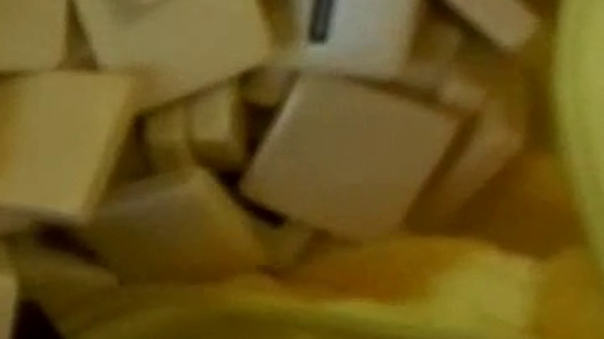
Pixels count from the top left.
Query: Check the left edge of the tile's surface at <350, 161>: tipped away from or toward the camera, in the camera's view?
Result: toward
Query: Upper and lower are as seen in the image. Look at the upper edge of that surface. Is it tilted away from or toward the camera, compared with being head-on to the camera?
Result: toward
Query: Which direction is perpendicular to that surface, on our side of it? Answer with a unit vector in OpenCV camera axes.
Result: (0.30, 0.45, -0.84)
